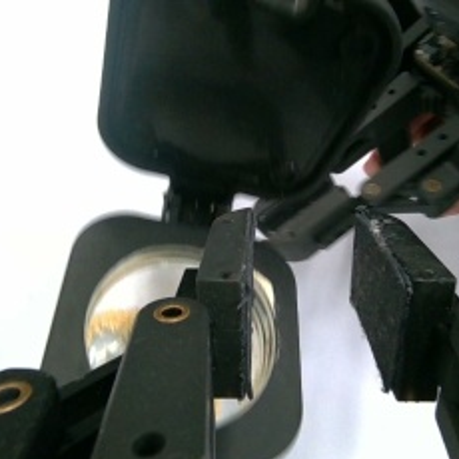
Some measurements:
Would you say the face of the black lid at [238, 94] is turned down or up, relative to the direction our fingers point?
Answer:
down
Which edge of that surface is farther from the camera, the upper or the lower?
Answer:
lower
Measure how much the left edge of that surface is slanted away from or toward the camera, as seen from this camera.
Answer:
away by 2 degrees
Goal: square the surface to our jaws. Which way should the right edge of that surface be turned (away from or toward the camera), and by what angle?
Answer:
0 degrees
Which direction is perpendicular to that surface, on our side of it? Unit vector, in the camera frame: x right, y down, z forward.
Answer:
(-0.04, 0.77, -0.64)
